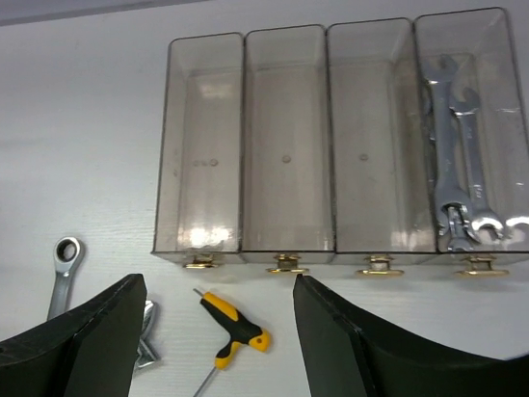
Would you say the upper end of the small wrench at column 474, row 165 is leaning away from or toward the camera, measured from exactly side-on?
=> Away.
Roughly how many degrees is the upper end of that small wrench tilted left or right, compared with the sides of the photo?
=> Left by 9 degrees.
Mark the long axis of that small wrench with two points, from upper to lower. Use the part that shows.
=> column 462, row 89 and column 486, row 240
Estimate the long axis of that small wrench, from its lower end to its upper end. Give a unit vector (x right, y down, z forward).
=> x=-0.02, y=-0.95, z=0.32
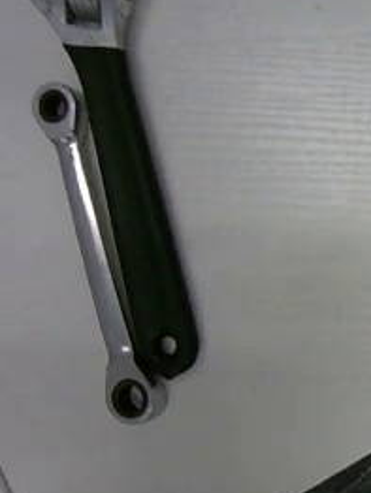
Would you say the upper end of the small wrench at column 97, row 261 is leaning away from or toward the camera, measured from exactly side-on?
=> Away.
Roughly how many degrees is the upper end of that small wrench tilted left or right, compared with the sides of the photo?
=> Left by 14 degrees.
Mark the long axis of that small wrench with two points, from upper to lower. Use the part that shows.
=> column 53, row 85 and column 137, row 422
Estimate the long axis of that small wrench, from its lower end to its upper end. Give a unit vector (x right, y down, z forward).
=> x=-0.18, y=-0.96, z=0.20
